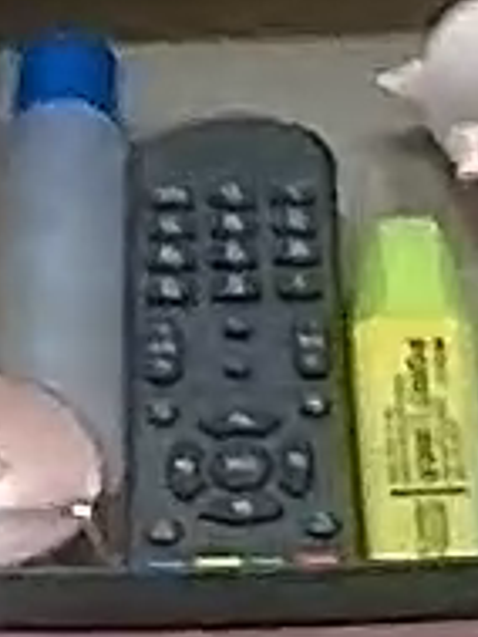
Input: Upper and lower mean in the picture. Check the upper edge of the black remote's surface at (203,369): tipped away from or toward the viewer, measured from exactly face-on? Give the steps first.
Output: Normal (right, down, forward): (-0.03, -0.66, -0.75)
Result: Away
